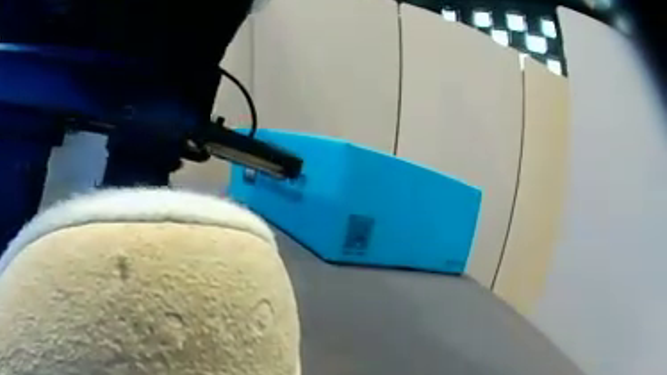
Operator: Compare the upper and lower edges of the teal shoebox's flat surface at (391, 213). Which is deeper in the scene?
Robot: Lower.
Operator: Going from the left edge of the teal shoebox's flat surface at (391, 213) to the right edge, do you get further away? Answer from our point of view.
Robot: Yep.
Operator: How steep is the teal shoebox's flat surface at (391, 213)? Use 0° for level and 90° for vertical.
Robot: 89°.
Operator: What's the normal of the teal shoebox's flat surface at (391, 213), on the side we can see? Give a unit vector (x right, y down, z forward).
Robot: [0.56, 0.19, -0.80]
